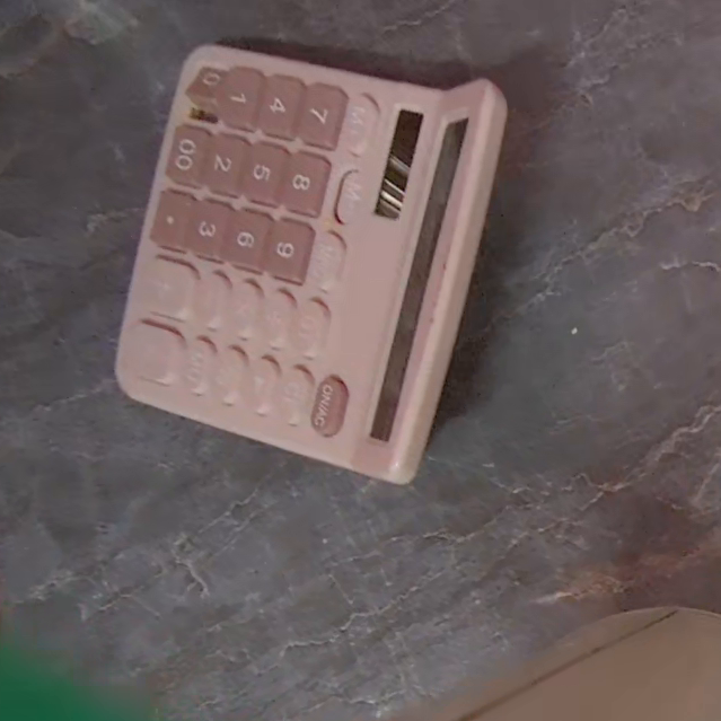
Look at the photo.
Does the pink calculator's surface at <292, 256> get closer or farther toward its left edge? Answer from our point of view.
Farther

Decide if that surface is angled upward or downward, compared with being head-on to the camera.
Upward

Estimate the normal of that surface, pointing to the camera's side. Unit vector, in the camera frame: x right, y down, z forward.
x=-0.71, y=-0.29, z=-0.65

